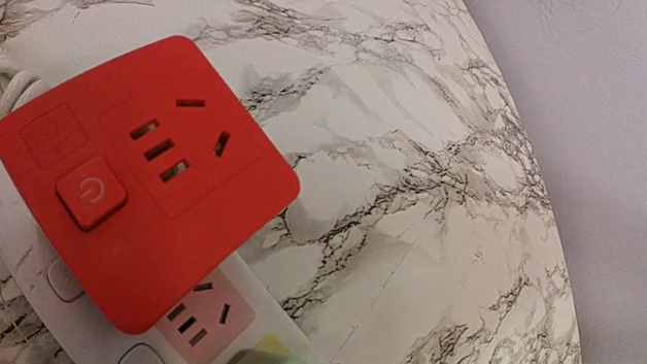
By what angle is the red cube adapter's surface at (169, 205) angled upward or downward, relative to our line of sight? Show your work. Normal (right, down, forward): x=0.55, y=-0.35, z=-0.76
Result: 19 deg up.
